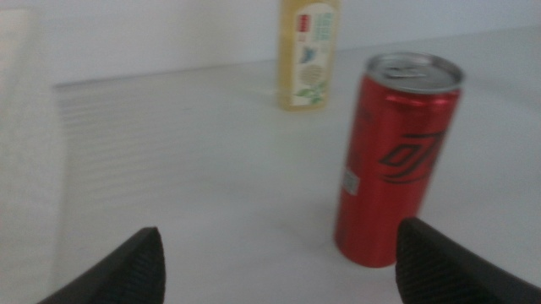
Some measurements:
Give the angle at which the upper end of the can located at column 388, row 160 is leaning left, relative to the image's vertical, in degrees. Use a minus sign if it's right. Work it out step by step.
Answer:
Ends: upper column 423, row 53; lower column 355, row 263
Result: -18
